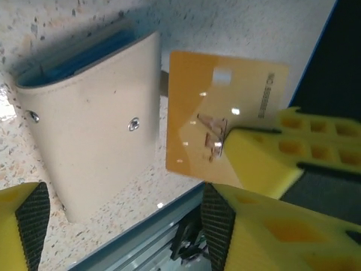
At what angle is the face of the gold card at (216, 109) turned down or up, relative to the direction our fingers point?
down by 4 degrees
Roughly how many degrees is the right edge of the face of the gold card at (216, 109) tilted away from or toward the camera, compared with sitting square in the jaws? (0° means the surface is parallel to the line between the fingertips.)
toward by 22 degrees
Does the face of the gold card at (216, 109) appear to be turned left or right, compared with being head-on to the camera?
left
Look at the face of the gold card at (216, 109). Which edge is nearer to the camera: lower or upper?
upper
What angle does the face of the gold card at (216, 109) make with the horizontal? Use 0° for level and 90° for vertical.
67 degrees
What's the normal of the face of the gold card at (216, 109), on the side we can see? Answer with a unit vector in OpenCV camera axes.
[-0.24, 0.60, -0.77]
